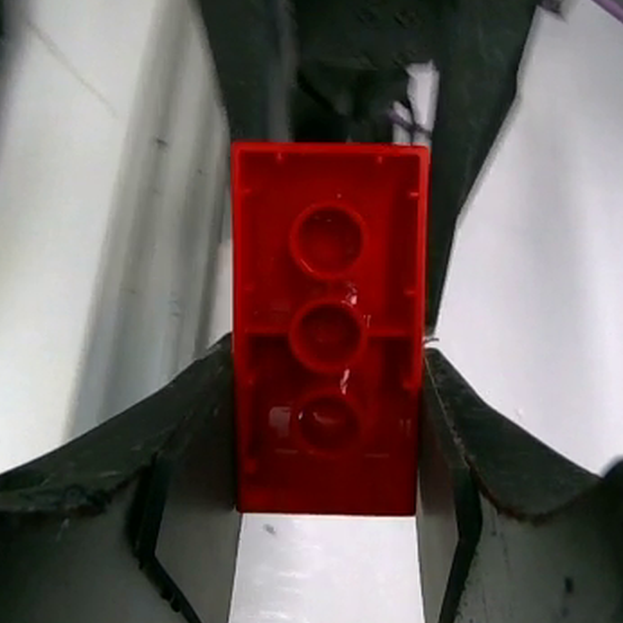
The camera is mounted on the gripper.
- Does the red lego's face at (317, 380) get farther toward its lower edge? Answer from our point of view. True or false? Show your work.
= Normal (right, down, forward): (-0.05, 0.20, -0.98)
Result: True.
